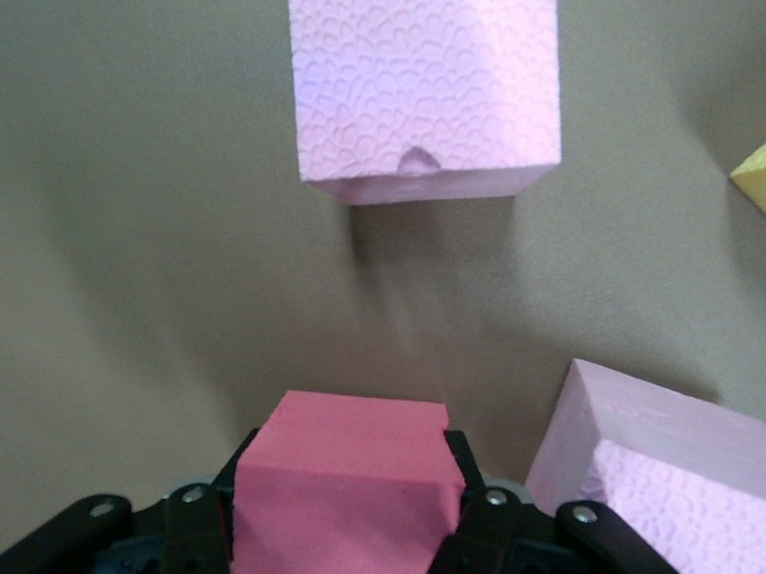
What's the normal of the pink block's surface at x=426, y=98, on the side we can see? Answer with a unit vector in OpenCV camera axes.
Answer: [-0.13, 0.09, -0.99]
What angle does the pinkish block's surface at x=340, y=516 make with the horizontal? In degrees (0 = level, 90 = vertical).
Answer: 6 deg.
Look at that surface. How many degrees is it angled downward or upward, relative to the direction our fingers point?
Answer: Up by 1 deg.
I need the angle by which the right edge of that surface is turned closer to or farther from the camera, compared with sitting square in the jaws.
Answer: Closer by 1 deg.
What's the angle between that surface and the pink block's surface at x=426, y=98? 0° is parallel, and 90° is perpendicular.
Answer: 6 deg.
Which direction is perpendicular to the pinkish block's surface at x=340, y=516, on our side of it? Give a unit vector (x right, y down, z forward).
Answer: [-0.03, 0.05, -1.00]
